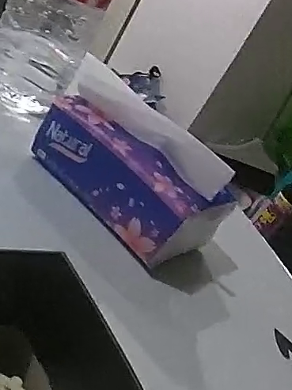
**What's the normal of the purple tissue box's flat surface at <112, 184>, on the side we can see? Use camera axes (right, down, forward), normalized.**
(-0.50, 0.13, -0.86)

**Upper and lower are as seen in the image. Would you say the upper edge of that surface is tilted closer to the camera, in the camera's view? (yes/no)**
yes

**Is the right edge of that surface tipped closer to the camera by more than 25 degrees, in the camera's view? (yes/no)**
yes

